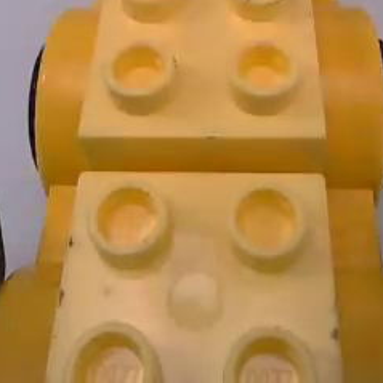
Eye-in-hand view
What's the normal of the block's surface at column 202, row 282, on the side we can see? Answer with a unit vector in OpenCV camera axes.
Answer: [-0.07, -0.39, -0.92]
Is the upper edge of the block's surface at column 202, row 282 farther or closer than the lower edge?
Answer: farther
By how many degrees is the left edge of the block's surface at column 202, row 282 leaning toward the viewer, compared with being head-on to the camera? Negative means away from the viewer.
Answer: -3
